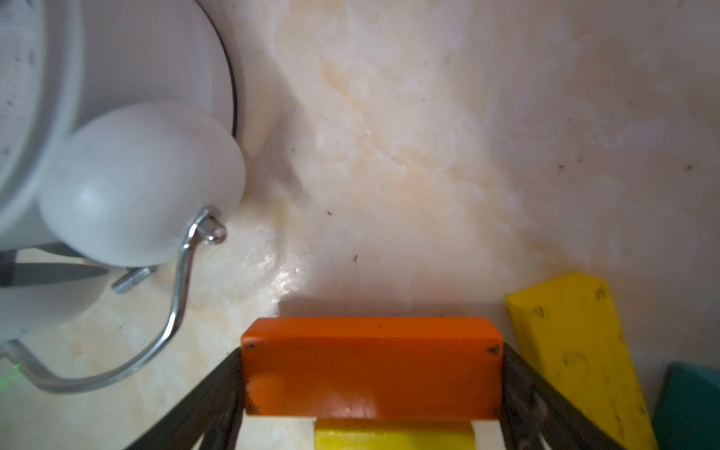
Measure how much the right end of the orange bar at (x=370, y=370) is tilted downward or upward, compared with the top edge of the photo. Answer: 1 degree upward.
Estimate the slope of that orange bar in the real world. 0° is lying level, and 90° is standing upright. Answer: 2 degrees.
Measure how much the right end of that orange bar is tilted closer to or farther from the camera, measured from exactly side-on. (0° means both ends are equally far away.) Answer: 2 degrees closer to the camera.
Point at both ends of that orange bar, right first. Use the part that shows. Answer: (x=509, y=369) and (x=235, y=371)
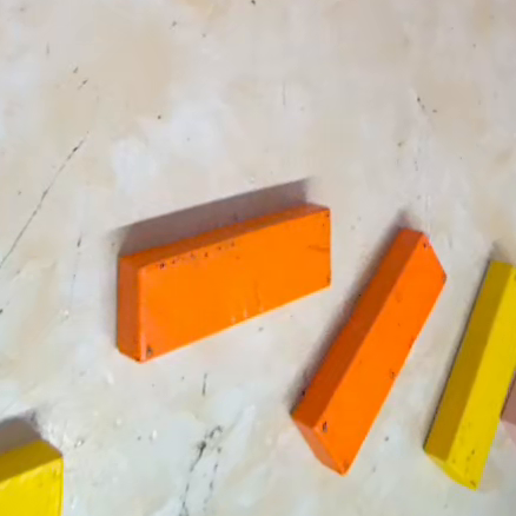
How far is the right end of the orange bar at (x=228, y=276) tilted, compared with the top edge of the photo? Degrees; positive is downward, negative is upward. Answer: -21
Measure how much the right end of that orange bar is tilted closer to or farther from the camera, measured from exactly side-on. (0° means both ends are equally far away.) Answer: 36 degrees farther from the camera.
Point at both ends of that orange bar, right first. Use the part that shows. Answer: (x=336, y=234) and (x=113, y=321)
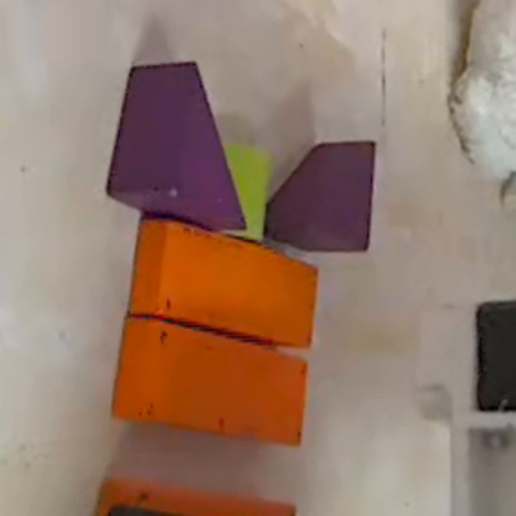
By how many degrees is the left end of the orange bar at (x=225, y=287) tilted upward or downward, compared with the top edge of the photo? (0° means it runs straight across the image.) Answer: 15 degrees upward.
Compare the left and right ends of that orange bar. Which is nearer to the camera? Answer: The left end.
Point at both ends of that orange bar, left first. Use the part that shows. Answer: (x=131, y=262) and (x=319, y=312)
